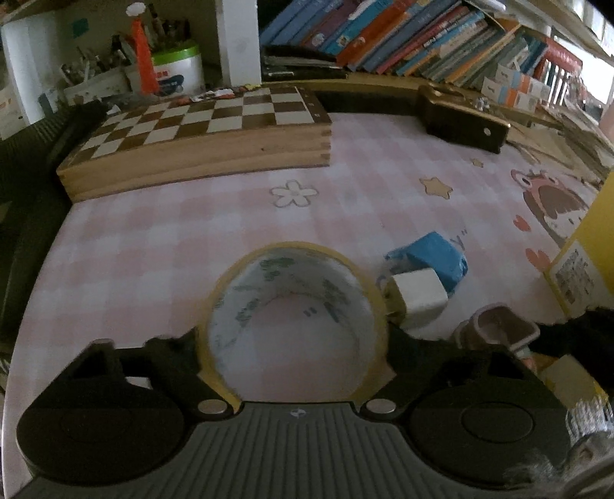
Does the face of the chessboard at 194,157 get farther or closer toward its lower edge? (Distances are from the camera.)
Farther
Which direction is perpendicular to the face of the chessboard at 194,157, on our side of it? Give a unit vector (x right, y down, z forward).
[0.15, 0.67, -0.72]
